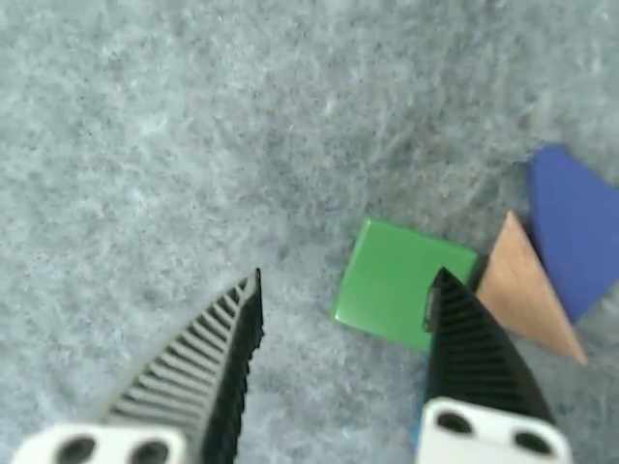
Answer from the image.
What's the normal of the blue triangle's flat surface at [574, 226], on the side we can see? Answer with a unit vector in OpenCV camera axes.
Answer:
(-0.06, 0.20, -0.98)
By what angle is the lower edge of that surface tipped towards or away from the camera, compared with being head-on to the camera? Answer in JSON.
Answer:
{"direction": "away", "degrees": 12}
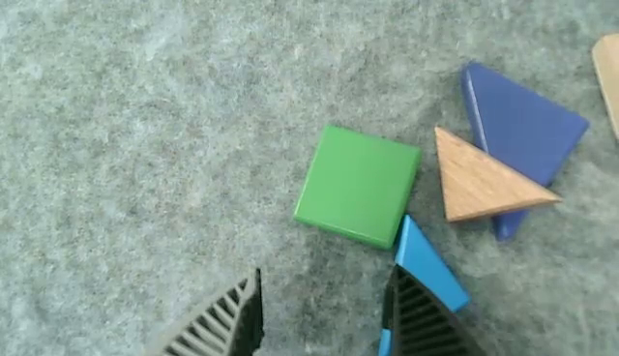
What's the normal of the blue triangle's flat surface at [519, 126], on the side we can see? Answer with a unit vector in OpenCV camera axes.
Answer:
(-0.08, -0.28, -0.96)
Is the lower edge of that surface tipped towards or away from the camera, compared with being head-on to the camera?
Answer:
Towards.
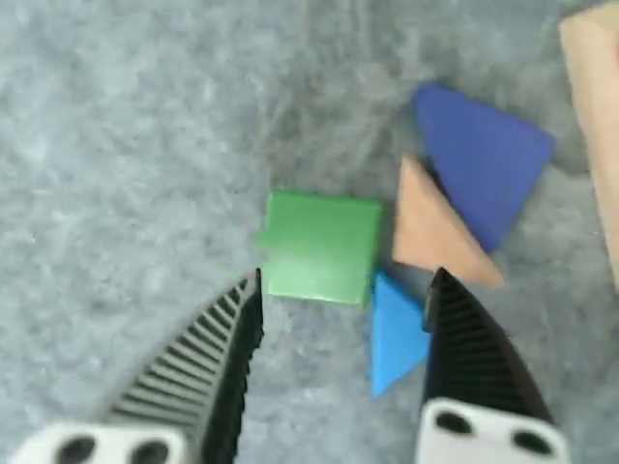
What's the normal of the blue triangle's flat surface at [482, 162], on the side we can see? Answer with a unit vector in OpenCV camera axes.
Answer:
(-0.04, 0.32, -0.95)
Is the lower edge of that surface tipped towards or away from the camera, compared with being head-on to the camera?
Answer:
Away.
